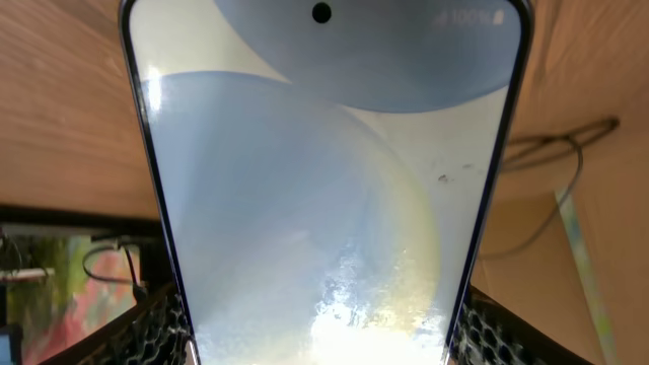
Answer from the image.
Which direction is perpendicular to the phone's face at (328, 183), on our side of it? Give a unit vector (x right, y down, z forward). (-0.02, 0.38, -0.92)
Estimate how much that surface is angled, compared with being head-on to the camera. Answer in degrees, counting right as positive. -1
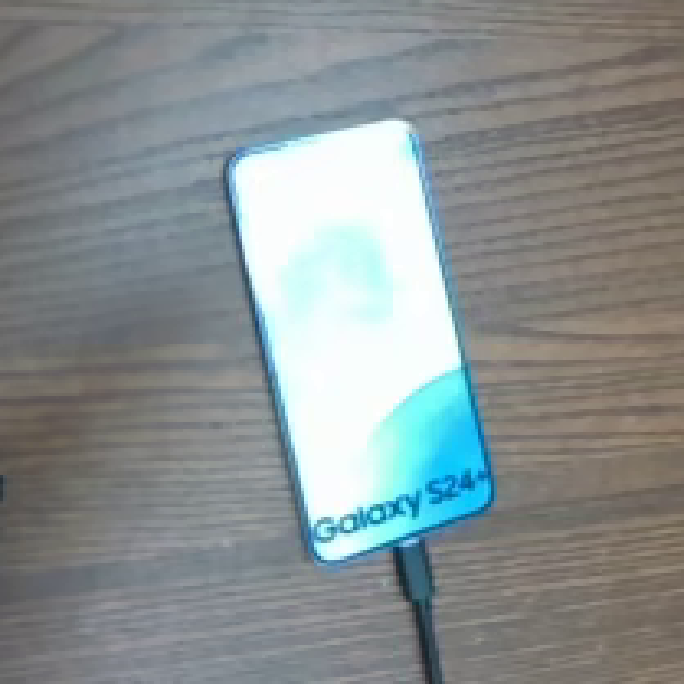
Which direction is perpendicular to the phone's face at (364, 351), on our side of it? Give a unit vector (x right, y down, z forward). (0.21, 0.08, -0.97)
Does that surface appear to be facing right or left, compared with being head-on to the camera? Right
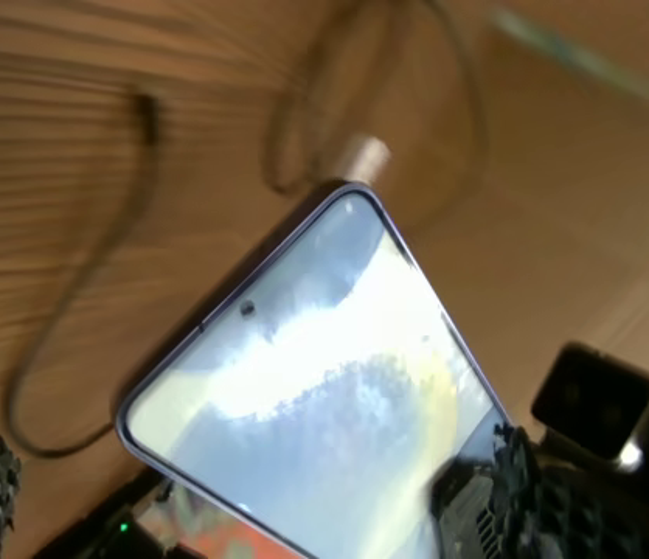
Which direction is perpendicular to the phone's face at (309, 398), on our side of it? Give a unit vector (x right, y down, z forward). (0.53, 0.37, -0.76)
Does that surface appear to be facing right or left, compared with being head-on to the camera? Right
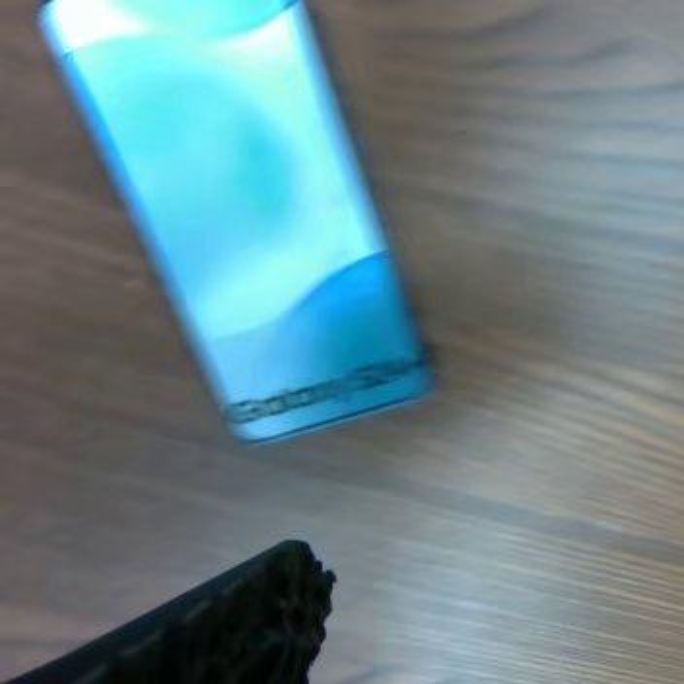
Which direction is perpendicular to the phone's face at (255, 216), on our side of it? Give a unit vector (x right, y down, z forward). (-0.21, 0.23, -0.95)
